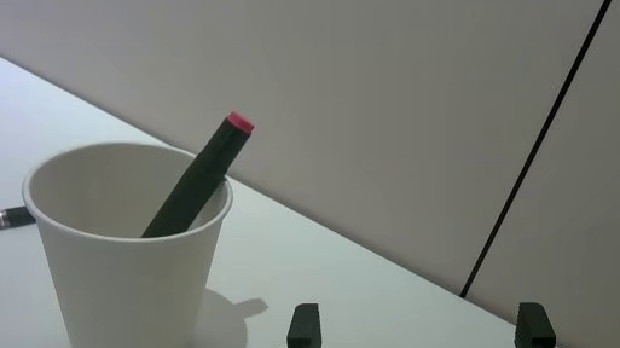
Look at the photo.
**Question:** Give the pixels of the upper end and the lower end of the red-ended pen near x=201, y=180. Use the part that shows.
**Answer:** x=244, y=118 and x=156, y=245

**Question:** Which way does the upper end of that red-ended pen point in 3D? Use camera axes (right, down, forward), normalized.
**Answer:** (0.58, -0.81, -0.11)

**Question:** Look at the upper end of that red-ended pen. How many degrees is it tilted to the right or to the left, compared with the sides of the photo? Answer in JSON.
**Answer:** {"direction": "right", "degrees": 35}

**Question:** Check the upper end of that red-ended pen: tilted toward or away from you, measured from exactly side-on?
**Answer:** Toward.

